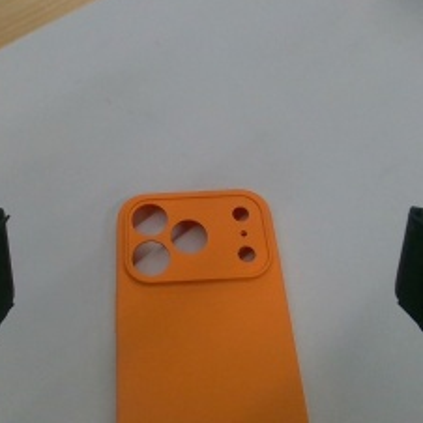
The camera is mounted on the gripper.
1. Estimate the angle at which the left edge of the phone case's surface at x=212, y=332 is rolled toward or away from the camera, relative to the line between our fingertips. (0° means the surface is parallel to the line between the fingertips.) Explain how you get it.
Normal (right, down, forward): (0.10, -0.41, -0.91)
Line between the fingertips: (0.99, 0.00, 0.12)
Result: away by 1 degree
